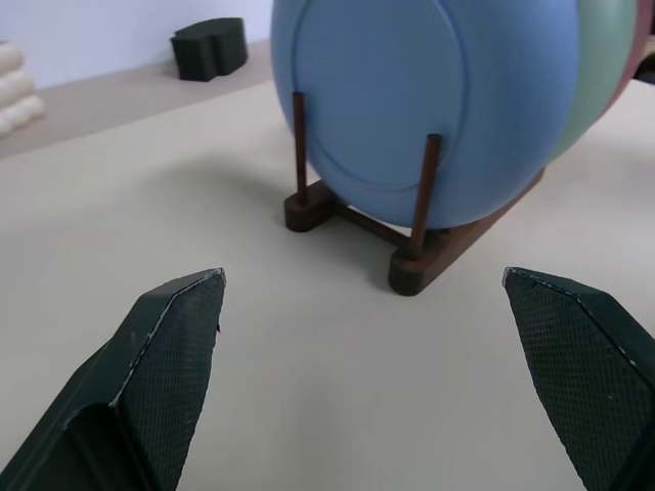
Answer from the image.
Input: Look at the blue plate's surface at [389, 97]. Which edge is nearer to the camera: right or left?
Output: Right.
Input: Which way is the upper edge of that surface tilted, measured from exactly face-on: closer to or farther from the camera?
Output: Closer.
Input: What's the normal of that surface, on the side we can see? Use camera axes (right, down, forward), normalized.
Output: (-0.68, 0.47, -0.56)
